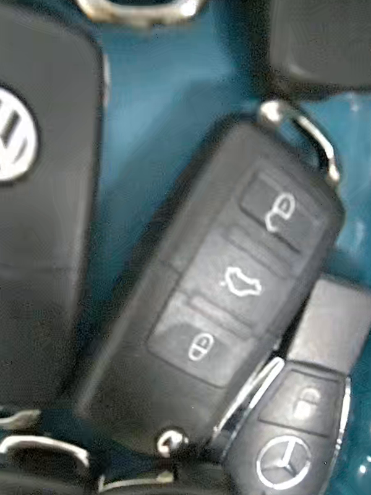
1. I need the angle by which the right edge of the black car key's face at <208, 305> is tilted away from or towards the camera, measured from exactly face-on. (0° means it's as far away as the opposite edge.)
17° away from the camera
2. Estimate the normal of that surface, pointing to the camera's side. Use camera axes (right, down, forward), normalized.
(0.23, 0.06, -0.97)
